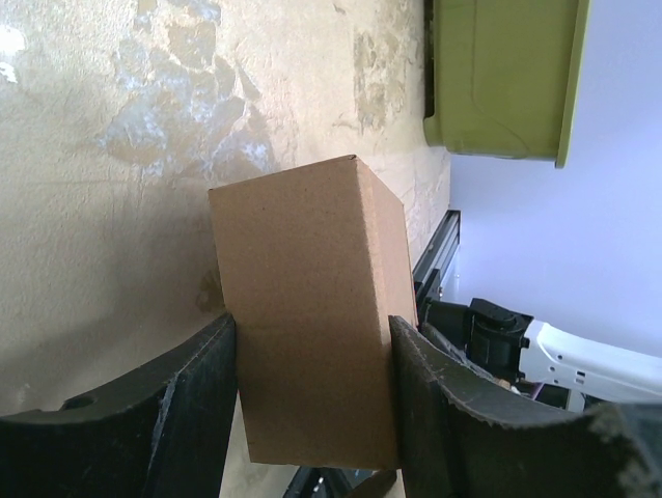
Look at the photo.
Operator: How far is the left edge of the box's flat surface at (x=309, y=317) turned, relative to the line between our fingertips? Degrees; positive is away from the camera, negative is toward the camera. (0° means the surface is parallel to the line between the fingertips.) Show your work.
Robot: Normal (right, down, forward): x=-0.30, y=0.06, z=-0.95
Line between the fingertips: x=1.00, y=0.00, z=0.00
Result: 18
